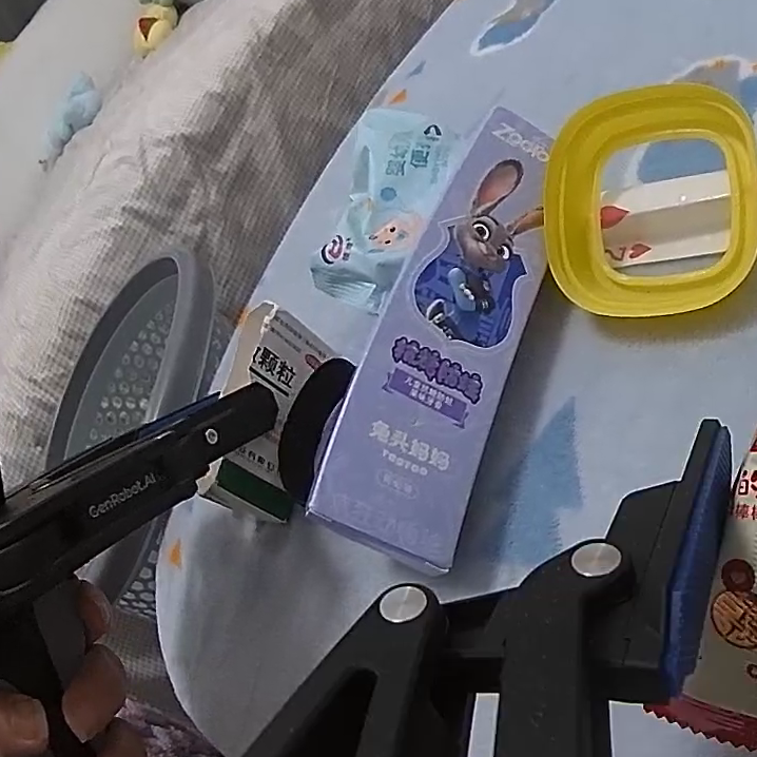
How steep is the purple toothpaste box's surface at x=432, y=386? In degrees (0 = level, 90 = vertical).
56°.
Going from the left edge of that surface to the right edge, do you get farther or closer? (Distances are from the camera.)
Farther.
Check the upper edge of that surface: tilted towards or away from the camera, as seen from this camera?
Away from the camera.
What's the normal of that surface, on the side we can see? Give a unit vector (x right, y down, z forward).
(0.16, -0.20, -0.96)
